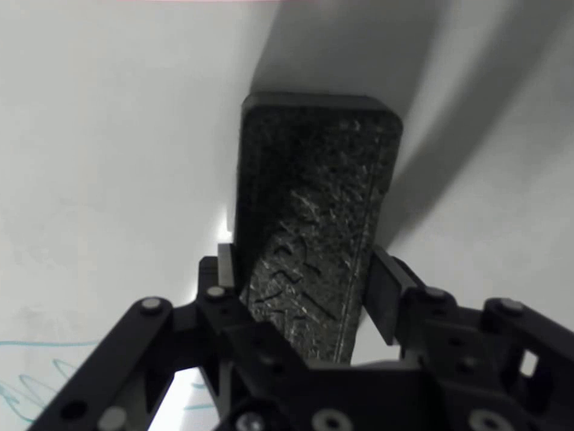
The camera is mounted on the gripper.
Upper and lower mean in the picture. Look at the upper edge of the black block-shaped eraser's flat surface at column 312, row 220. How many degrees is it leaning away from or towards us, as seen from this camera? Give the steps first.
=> Normal (right, down, forward): (0.08, 0.36, -0.93)
Result: 22° towards us
